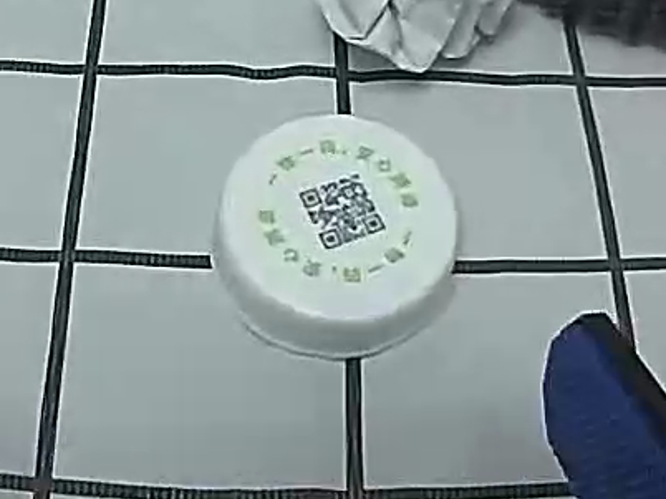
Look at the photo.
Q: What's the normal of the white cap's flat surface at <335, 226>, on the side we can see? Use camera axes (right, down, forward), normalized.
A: [0.12, -0.43, -0.89]
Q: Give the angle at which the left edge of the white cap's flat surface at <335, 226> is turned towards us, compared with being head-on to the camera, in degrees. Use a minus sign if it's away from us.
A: 8
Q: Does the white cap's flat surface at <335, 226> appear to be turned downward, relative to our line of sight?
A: no
